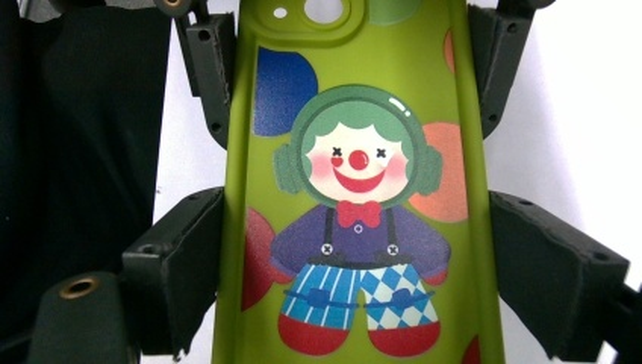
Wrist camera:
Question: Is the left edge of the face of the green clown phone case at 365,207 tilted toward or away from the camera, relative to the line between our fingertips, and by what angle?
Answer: toward by 1 deg

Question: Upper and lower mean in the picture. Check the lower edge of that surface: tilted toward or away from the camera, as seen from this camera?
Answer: toward

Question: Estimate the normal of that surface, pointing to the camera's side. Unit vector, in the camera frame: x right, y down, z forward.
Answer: (0.02, -0.21, -0.98)

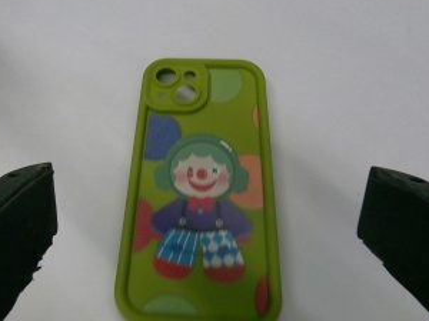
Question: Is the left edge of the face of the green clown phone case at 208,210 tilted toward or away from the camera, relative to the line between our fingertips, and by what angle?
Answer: away by 3 deg

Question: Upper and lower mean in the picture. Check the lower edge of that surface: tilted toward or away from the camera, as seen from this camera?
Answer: toward

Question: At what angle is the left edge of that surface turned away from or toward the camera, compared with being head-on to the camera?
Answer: toward by 3 deg

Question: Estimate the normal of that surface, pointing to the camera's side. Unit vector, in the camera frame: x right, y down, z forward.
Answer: (0.07, -0.40, -0.91)

